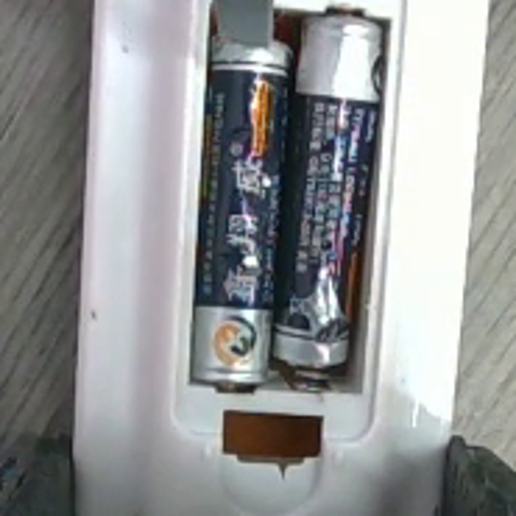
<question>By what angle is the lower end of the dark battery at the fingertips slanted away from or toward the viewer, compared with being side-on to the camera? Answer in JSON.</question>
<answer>{"direction": "away", "degrees": 2}</answer>
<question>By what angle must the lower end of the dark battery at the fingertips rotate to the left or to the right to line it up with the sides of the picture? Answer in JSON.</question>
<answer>{"turn": "right", "degrees": 4}</answer>
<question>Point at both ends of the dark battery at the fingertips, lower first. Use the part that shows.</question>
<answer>228,388 and 251,41</answer>
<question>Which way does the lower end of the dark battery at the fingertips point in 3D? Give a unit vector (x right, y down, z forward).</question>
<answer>[-0.07, 0.99, 0.08]</answer>
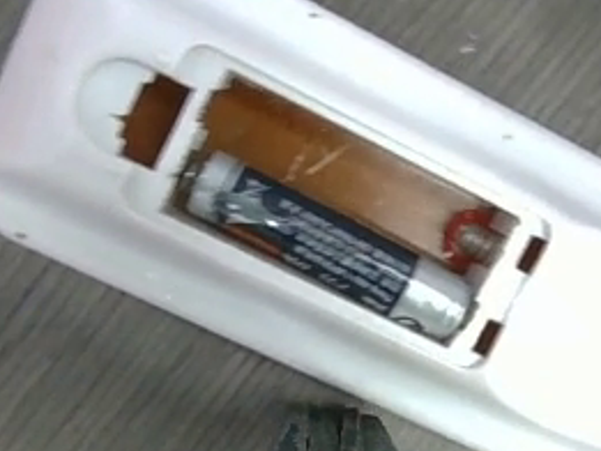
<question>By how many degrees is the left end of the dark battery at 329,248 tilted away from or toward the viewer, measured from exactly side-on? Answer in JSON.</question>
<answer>{"direction": "toward", "degrees": 3}</answer>
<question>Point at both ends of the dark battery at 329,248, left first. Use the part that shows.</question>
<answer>191,173 and 464,323</answer>
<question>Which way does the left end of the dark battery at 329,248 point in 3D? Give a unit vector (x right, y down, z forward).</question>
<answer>[-0.88, -0.48, -0.01]</answer>
